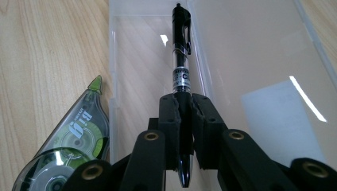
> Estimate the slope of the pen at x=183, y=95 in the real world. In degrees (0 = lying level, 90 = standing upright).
2 deg
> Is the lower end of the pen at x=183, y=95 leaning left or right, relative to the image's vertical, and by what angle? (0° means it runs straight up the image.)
3 deg right
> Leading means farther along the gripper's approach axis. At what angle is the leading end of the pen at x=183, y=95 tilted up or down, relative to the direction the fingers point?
54 deg up
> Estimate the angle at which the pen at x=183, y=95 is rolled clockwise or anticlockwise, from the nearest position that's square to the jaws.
2 deg anticlockwise
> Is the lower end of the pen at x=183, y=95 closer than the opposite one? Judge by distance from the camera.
yes
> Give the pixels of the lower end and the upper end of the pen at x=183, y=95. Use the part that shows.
x=188, y=187 and x=179, y=3
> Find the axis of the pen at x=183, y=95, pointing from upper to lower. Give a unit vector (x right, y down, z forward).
(0.02, 0.95, -0.31)
